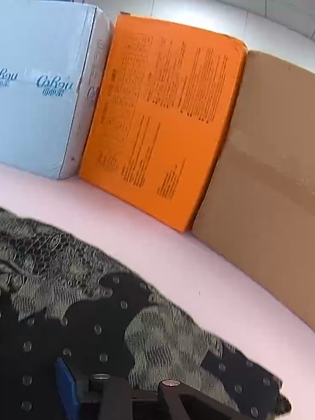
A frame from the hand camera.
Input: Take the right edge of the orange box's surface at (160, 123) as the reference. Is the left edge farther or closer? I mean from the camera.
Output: Farther
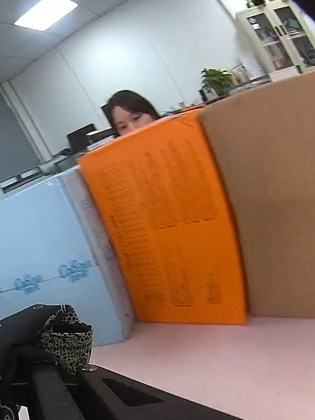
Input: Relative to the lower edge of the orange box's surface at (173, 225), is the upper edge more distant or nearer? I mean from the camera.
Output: Nearer
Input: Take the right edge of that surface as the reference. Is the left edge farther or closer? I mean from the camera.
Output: Farther
